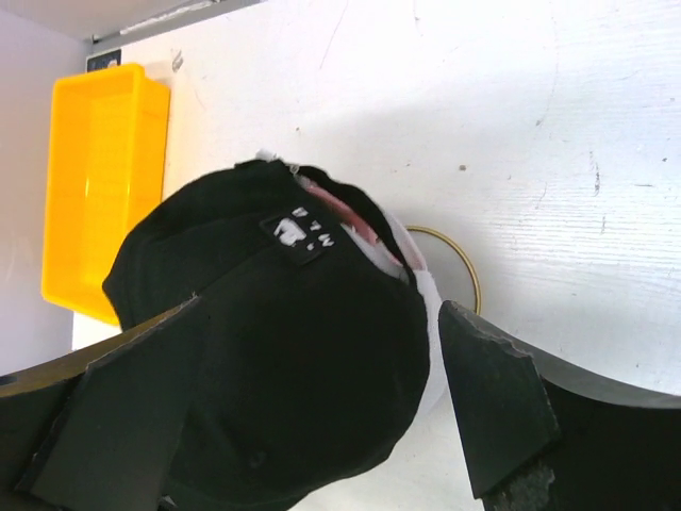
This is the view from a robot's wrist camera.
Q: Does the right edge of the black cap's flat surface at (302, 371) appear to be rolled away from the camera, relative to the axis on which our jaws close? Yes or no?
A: Yes
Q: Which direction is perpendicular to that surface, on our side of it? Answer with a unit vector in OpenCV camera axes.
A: x=0.17, y=-0.05, z=-0.98
